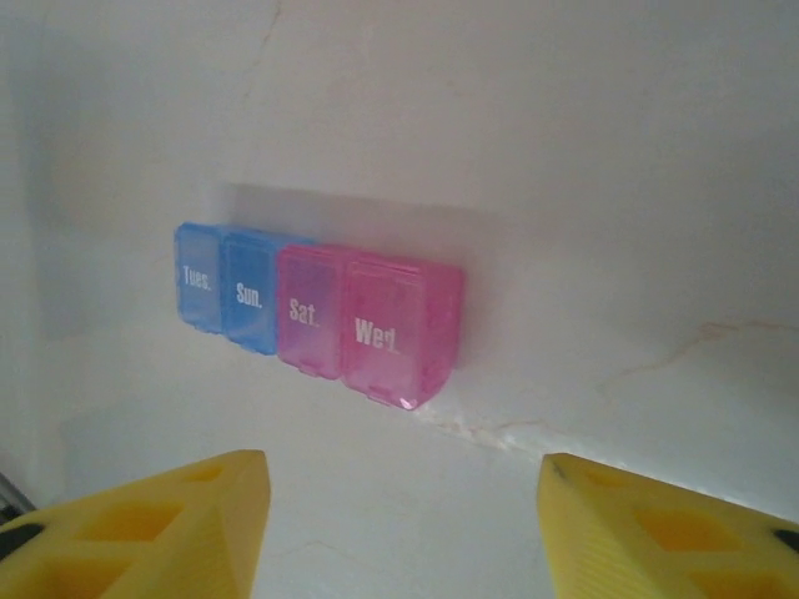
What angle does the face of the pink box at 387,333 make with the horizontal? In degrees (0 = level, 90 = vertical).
0 degrees
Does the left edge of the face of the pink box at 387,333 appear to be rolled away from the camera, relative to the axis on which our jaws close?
yes
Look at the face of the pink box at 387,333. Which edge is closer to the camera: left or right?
the right edge
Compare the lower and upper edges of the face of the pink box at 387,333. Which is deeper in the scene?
the lower edge
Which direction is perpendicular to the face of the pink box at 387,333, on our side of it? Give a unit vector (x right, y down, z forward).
(-0.58, 0.18, -0.80)
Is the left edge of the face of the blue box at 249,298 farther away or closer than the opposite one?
farther away
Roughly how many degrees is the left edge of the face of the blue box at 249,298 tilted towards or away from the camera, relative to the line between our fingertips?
away from the camera by 35 degrees
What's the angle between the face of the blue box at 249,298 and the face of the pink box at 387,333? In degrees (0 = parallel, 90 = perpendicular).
1 degree
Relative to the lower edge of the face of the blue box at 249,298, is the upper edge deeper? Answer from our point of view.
no
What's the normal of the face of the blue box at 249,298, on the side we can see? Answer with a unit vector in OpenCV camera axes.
(-0.57, 0.17, -0.80)
